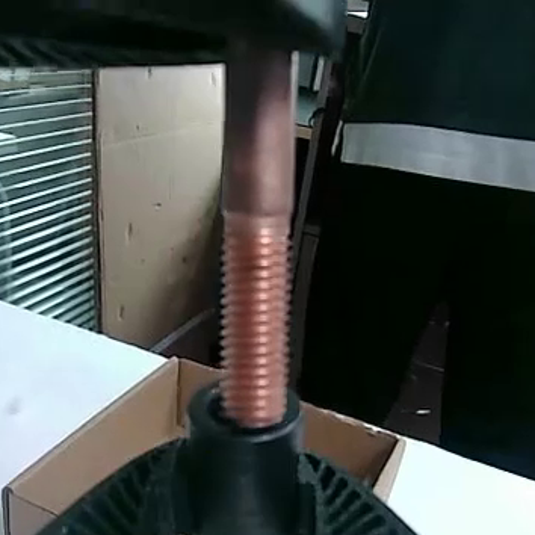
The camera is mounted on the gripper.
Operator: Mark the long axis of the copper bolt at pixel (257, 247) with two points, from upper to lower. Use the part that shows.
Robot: (258, 49) and (256, 427)
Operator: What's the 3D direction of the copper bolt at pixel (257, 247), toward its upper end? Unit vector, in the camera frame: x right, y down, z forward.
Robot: (0.01, -0.97, -0.24)
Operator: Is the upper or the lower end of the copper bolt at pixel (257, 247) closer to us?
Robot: upper
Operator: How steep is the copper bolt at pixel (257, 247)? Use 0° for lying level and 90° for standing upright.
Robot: 79°
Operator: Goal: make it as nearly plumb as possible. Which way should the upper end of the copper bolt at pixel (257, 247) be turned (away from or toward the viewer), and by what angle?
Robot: turn it 8° toward the viewer
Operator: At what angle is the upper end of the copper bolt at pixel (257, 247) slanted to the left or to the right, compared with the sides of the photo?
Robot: 0°
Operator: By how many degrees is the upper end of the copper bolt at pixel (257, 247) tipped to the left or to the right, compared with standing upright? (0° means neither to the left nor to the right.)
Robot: 7° left
